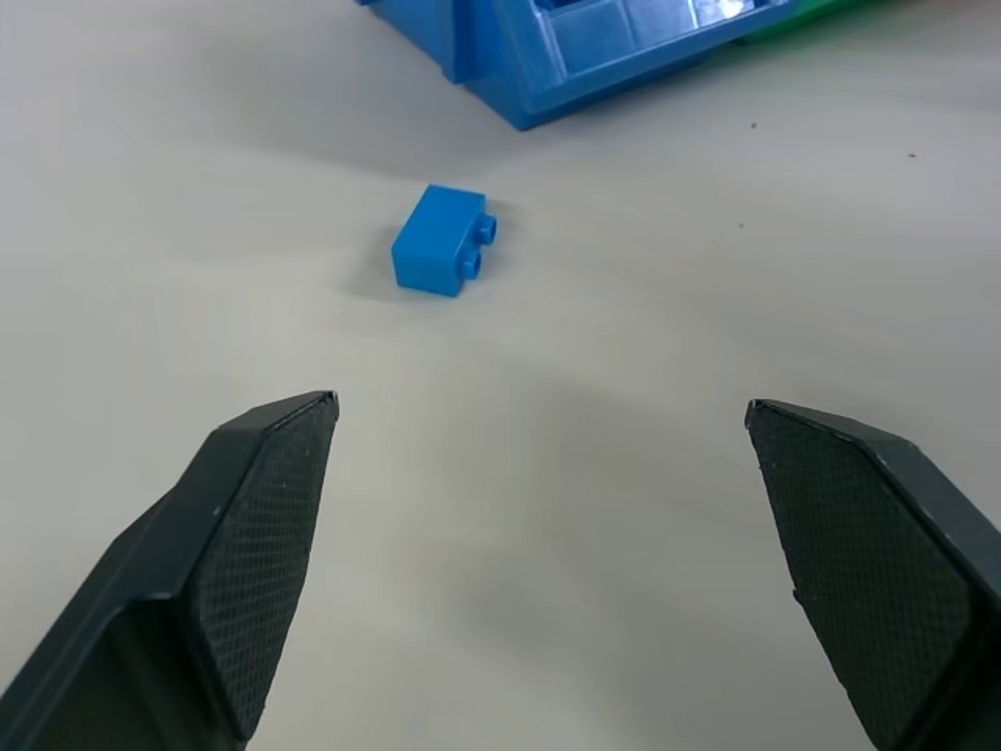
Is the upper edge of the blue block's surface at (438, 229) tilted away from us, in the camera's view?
Yes
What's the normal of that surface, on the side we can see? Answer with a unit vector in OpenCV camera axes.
[-0.05, -0.62, -0.78]
